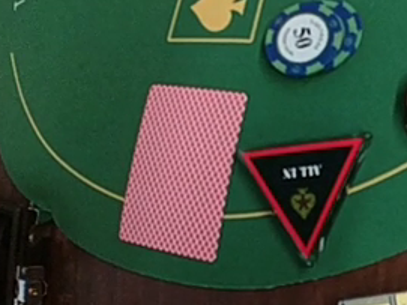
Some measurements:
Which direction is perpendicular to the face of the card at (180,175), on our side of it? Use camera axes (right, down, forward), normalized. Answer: x=-0.47, y=-0.17, z=-0.87
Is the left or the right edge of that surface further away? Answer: The left edge.
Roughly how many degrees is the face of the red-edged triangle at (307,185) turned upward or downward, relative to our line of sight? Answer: Upward by 6 deg.
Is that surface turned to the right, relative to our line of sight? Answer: Nope.
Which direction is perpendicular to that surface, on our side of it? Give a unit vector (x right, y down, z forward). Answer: x=-0.47, y=-0.17, z=-0.87
